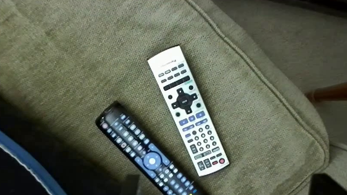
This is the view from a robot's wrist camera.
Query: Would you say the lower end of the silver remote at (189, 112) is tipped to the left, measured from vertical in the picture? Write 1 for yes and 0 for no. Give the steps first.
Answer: Ends: lower (215, 171); upper (163, 51)
Result: 0
